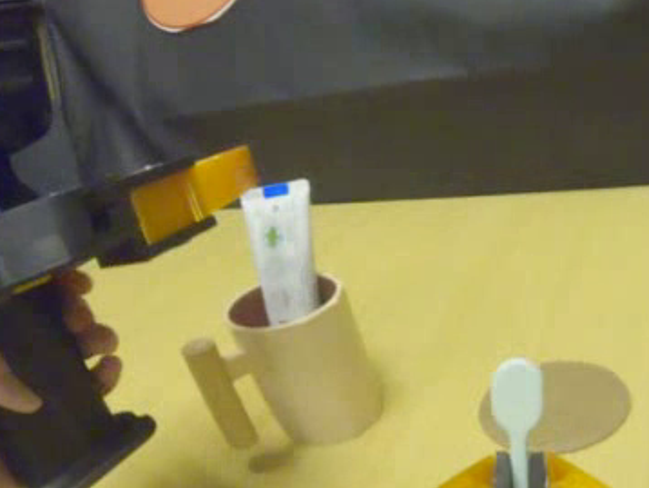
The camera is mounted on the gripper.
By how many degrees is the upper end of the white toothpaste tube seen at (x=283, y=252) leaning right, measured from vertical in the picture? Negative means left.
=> -9
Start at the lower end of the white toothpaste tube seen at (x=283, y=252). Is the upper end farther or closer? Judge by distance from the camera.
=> closer
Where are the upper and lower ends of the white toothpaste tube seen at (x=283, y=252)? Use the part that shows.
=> (x=273, y=182) and (x=296, y=322)
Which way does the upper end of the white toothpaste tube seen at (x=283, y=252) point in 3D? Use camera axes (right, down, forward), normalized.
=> x=-0.12, y=-0.96, z=-0.24
